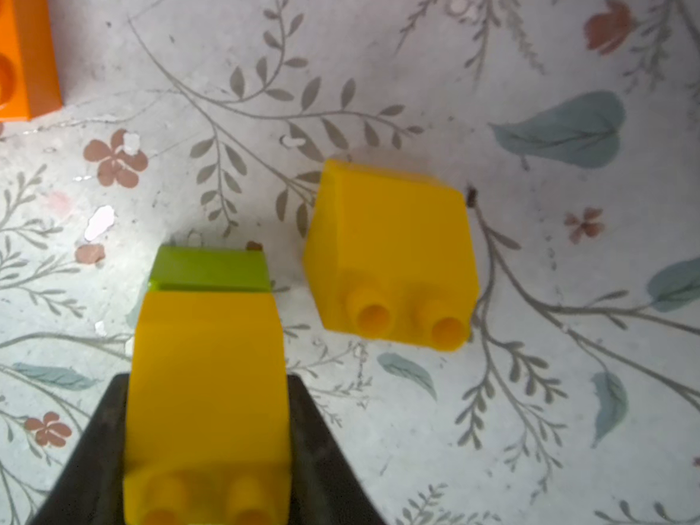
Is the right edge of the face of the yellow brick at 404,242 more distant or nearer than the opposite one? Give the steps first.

Normal (right, down, forward): (0.39, -0.33, -0.86)
Result: More distant

